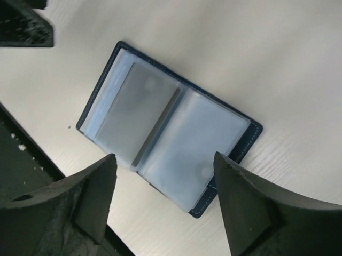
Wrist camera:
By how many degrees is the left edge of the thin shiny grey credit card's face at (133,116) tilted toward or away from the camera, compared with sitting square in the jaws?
away by 18 degrees
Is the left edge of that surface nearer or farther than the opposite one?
farther
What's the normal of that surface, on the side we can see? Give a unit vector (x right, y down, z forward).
(-0.30, 0.05, -0.95)
